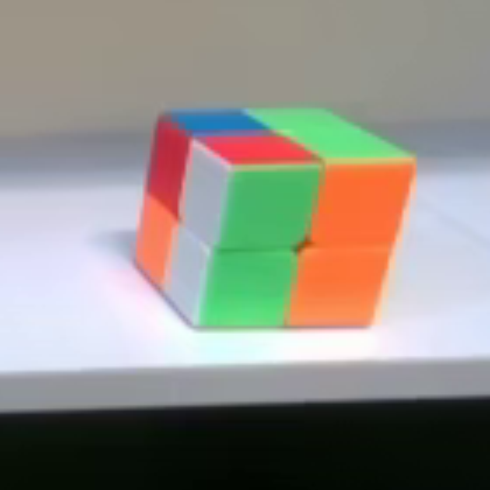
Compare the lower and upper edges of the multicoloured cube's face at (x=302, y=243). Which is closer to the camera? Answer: Upper
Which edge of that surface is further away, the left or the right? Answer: Right
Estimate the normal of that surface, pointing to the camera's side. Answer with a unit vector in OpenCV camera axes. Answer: [0.37, 0.44, -0.82]
